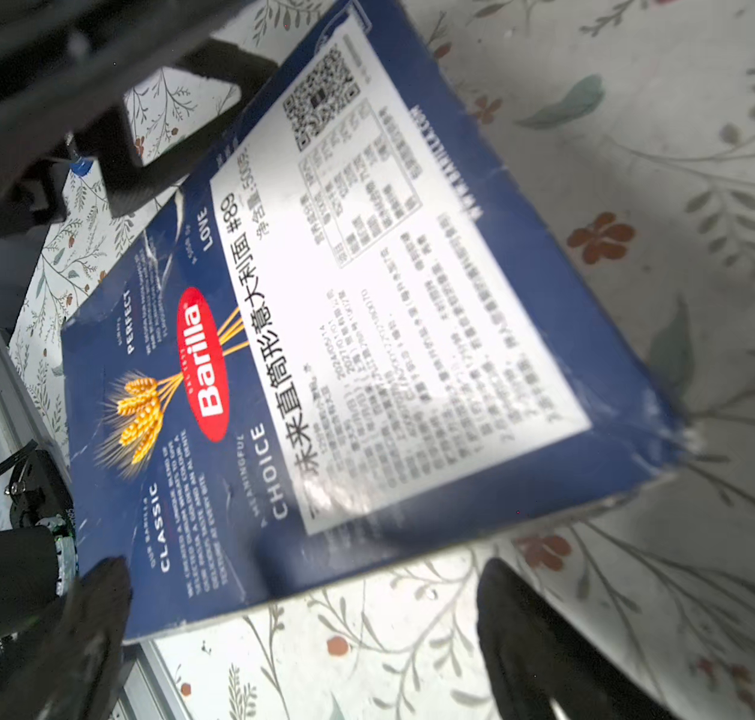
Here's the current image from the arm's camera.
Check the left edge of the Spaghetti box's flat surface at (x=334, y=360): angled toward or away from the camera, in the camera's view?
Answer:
Away.
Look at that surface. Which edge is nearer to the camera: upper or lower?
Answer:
The lower edge.
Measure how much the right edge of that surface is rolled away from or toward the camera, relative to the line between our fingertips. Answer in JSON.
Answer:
{"direction": "toward", "degrees": 38}
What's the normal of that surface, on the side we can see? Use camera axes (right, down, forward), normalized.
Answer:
x=-0.46, y=-0.12, z=-0.88
